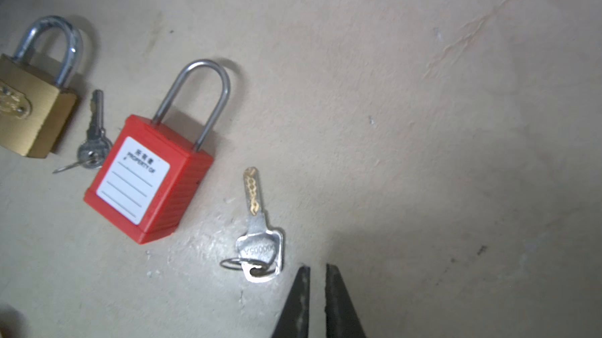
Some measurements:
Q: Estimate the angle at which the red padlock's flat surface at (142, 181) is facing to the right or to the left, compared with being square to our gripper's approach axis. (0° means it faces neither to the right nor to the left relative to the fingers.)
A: To the left by 8°.
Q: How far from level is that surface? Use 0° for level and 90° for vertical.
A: 0°.
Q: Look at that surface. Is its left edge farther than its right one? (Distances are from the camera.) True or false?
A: True.
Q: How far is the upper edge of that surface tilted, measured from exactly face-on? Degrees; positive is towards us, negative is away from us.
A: 0
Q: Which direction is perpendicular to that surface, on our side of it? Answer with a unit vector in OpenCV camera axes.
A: [-0.18, -0.03, -0.98]
